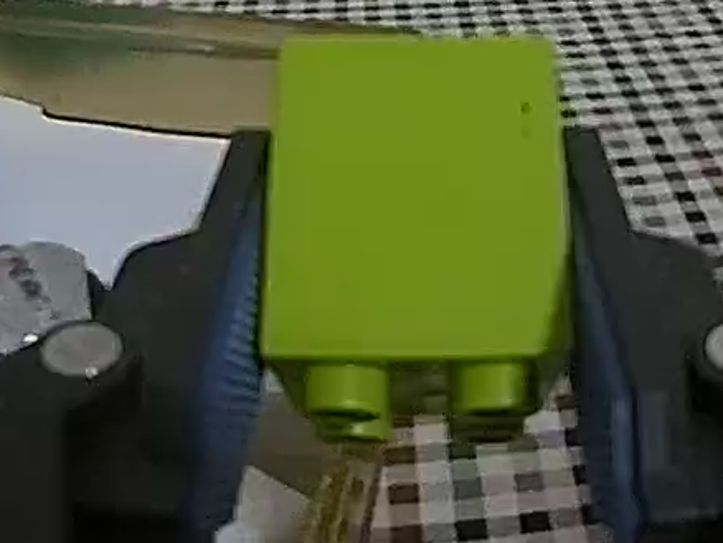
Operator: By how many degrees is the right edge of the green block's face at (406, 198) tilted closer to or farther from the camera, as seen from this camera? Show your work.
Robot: Normal (right, down, forward): x=0.02, y=-0.27, z=-0.96
Result: farther from the camera by 3°
